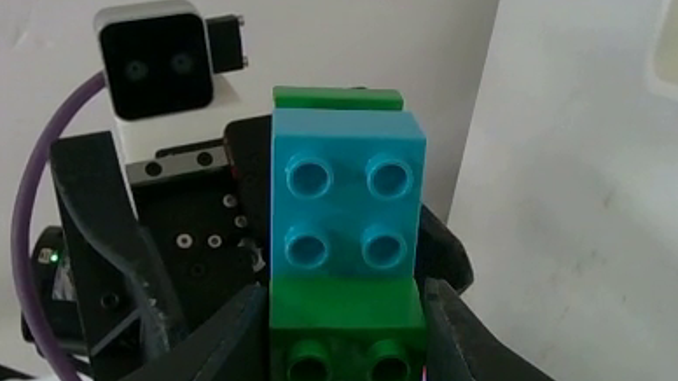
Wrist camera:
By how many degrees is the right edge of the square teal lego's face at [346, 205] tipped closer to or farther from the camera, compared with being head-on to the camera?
1° farther
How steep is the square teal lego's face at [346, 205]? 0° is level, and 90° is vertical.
84°
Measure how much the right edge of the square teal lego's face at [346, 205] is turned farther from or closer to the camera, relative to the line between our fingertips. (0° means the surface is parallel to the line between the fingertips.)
3° farther
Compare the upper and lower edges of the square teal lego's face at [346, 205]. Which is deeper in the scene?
lower
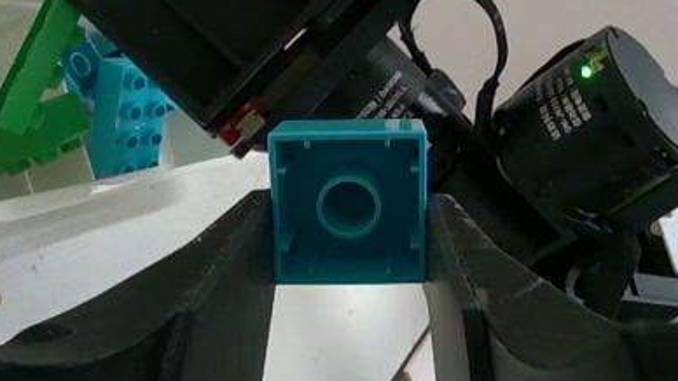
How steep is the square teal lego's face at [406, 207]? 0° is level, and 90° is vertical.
75°
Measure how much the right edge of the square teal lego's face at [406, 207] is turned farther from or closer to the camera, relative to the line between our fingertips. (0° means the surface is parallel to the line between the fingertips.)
0°
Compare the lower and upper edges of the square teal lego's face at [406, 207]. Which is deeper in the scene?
lower
